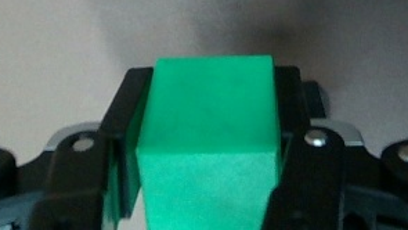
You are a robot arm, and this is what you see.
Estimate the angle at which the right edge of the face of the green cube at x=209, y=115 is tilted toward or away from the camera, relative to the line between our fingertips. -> 1 degree toward
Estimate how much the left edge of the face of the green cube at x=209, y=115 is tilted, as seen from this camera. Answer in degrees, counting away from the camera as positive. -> 5
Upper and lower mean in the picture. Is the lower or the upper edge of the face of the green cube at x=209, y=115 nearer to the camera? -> lower
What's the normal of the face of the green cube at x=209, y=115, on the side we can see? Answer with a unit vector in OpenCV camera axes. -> (-0.07, -0.71, -0.70)
